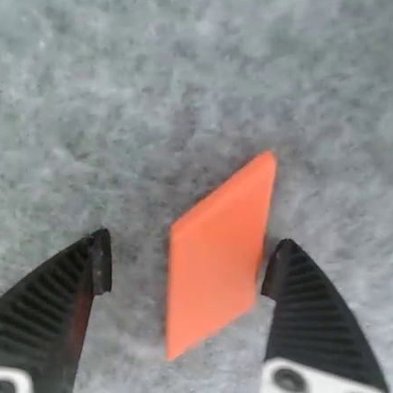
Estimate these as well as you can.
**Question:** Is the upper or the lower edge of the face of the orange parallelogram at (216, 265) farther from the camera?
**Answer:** The lower edge.

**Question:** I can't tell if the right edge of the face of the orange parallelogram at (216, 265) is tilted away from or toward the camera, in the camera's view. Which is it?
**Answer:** Away from the camera.

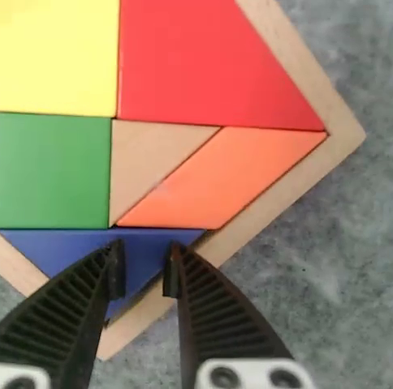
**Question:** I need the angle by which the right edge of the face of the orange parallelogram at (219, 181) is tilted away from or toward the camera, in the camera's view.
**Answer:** Away from the camera by 17°.

